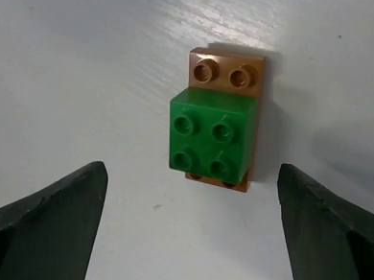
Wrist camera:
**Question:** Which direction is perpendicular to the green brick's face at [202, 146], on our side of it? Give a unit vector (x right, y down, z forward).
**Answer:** x=-0.37, y=0.38, z=-0.85

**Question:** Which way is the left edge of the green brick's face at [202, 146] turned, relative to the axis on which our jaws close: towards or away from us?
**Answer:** away from us

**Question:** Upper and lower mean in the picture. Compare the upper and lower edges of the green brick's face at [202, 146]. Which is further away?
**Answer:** the lower edge

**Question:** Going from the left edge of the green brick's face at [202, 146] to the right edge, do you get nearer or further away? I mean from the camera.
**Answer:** nearer

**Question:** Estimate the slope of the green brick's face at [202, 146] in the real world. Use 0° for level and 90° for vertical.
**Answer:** 7°

